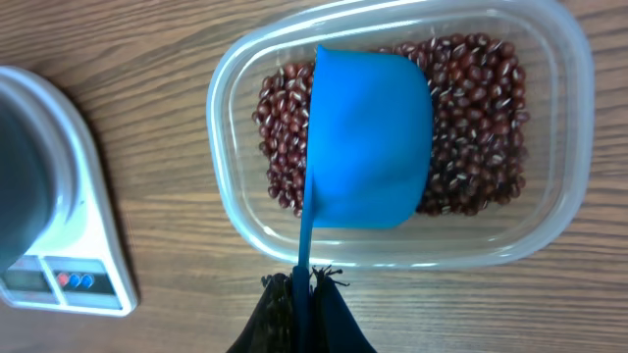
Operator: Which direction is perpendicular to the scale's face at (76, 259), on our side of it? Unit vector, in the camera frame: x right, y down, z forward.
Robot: (-0.21, 0.33, -0.92)
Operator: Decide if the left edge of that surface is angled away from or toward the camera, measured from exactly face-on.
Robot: Away from the camera.
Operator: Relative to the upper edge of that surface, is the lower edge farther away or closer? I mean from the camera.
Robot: Farther away.
